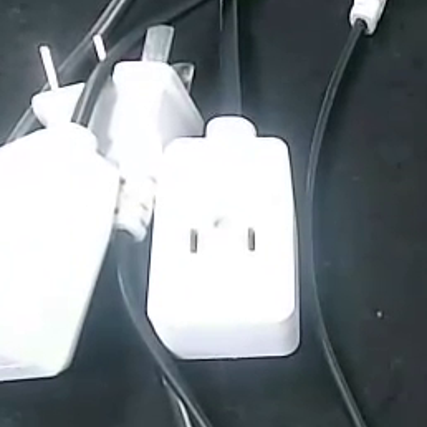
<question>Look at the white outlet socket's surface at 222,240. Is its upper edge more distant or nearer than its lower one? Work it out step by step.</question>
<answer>Normal (right, down, forward): x=-0.16, y=-0.56, z=-0.81
Result: More distant.</answer>
